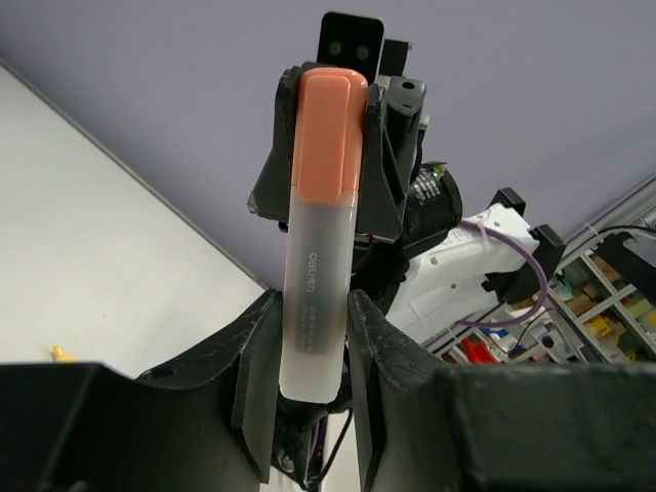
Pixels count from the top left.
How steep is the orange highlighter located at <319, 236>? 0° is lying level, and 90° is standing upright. 50 degrees
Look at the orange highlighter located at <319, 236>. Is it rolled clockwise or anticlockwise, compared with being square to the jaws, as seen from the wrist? clockwise
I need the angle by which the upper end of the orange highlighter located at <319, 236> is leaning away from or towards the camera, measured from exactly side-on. 11 degrees towards the camera
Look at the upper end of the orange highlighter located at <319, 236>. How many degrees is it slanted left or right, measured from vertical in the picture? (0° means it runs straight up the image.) 6 degrees right
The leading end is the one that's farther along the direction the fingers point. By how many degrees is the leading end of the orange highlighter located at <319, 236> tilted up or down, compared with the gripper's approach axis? 51 degrees up
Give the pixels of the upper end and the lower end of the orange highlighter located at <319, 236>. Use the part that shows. <338, 68> and <301, 401>
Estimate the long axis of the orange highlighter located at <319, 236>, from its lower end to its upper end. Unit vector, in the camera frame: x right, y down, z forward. x=0.11, y=-0.98, z=-0.19
